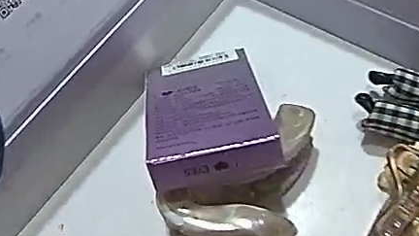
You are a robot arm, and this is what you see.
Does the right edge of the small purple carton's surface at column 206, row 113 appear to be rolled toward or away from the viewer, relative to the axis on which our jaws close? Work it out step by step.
Normal (right, down, forward): [-0.16, -0.85, -0.51]
Line between the fingertips: [1.00, 0.01, -0.04]
Result: toward

